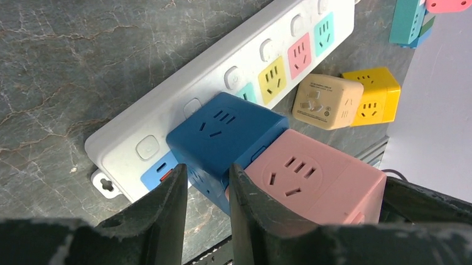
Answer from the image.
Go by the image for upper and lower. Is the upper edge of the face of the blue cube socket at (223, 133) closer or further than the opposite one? further
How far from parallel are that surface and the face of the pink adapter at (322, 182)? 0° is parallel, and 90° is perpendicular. 1°
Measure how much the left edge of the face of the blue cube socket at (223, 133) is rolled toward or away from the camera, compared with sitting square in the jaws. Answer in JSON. {"direction": "away", "degrees": 18}
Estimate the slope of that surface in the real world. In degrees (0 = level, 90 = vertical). 88°
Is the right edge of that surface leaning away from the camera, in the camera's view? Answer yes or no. no
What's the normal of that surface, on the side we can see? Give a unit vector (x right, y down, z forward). x=-0.25, y=-0.65, z=-0.72
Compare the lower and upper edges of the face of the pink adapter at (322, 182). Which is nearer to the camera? lower
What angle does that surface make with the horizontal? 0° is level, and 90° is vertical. 88°
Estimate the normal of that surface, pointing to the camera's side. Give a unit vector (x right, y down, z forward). x=-0.26, y=-0.65, z=-0.71
